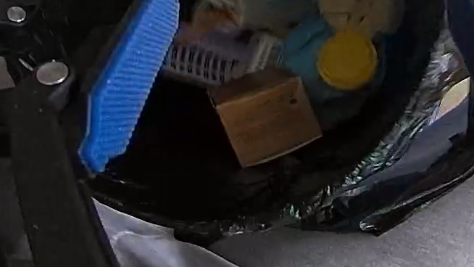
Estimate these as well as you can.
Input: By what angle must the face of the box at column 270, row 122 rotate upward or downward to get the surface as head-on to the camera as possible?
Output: turn it 17° upward
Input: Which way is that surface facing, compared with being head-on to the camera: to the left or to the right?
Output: to the right
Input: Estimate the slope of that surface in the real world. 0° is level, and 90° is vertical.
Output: 38°
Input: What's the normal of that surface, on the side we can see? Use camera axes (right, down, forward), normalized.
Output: (0.18, 0.31, -0.93)
